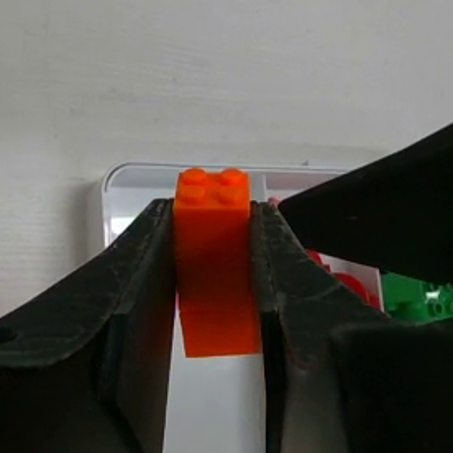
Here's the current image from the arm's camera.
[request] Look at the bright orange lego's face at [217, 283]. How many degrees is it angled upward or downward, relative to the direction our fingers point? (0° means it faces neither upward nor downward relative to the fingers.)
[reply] 28° up
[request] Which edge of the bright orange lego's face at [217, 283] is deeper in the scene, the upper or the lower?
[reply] lower
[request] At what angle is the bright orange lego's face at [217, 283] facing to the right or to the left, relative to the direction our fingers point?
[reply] 3° right
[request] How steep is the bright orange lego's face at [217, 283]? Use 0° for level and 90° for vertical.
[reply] 46°
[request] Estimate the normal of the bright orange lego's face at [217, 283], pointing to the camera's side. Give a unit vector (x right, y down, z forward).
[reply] (0.04, 0.51, -0.86)
